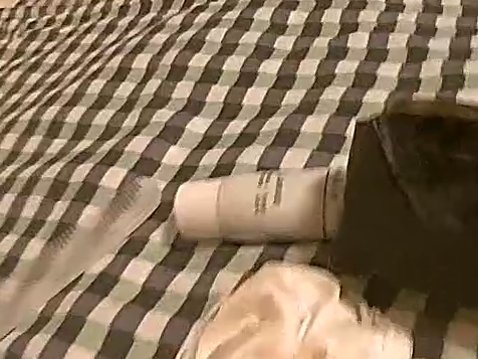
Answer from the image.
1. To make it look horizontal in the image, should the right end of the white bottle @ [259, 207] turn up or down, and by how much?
turn it down by 4 degrees
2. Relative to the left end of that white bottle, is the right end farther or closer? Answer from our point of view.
closer
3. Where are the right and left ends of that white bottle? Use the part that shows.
[346, 202] and [173, 214]
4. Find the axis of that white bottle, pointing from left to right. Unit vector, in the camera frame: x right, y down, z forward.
(0.93, -0.07, -0.36)
